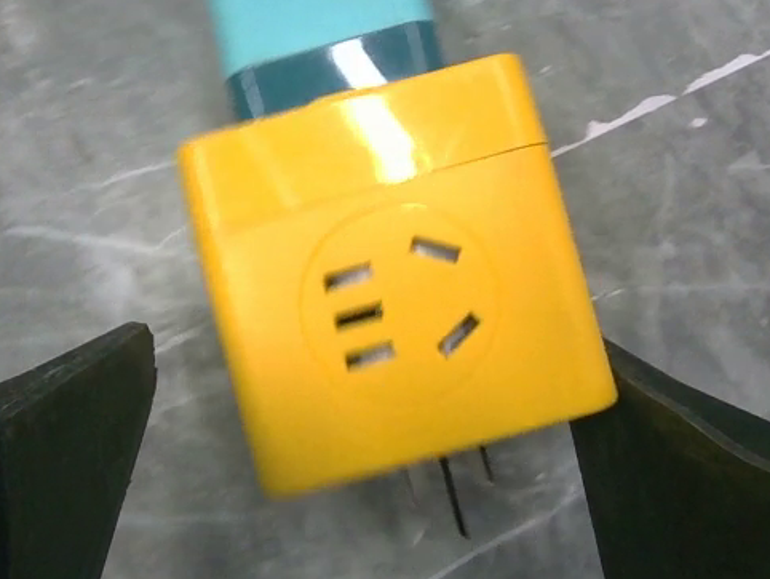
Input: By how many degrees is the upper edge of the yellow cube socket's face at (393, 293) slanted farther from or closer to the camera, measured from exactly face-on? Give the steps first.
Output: Normal (right, down, forward): (0.00, 0.04, -1.00)
Result: 2 deg closer.
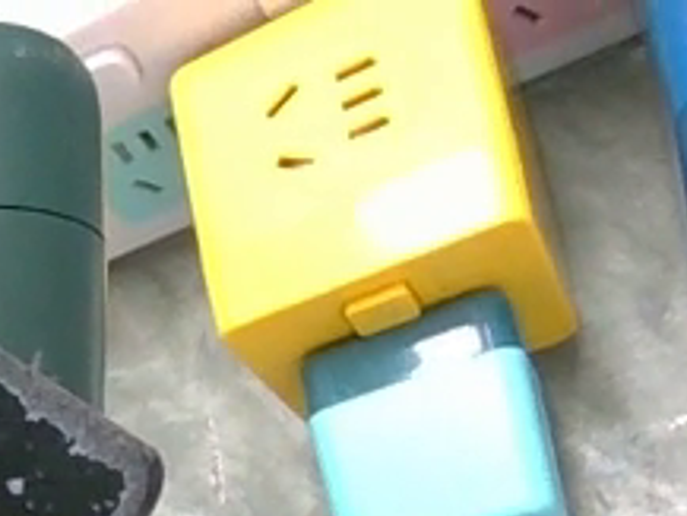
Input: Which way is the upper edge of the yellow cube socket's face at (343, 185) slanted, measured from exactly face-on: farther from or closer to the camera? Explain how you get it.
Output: Normal (right, down, forward): (-0.29, -0.37, -0.88)
Result: Farther.
